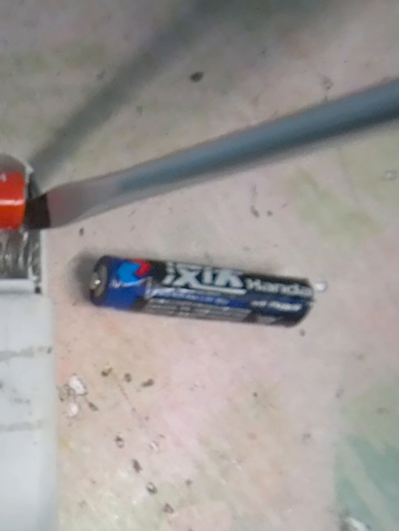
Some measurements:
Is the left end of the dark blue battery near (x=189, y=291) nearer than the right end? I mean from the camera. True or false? true
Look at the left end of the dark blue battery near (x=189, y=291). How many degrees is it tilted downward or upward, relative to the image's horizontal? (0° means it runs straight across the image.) up by 7 degrees
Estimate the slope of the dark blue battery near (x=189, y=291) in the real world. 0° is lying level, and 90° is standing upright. 0 degrees
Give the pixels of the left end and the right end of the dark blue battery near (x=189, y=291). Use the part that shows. (x=90, y=278) and (x=311, y=306)
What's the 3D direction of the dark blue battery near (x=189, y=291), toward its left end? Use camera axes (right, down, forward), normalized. [-0.84, -0.17, -0.51]
